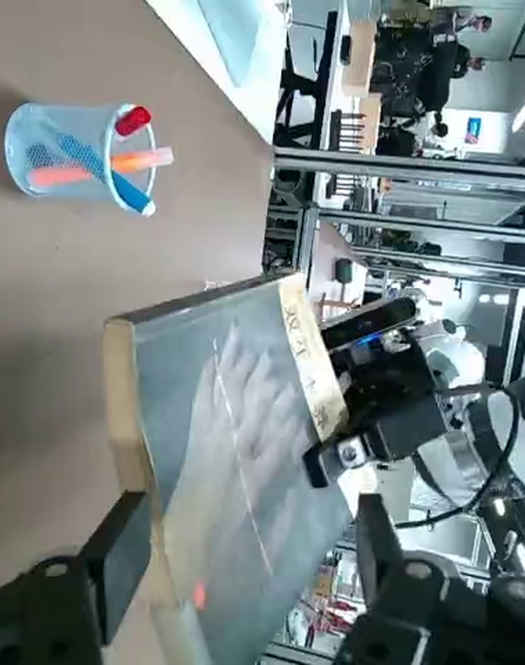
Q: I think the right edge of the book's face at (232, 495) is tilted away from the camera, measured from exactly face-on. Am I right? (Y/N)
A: Y
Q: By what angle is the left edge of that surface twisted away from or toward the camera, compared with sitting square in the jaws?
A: 65° toward the camera
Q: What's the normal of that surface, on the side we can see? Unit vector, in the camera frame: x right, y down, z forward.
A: x=0.88, y=-0.15, z=-0.46
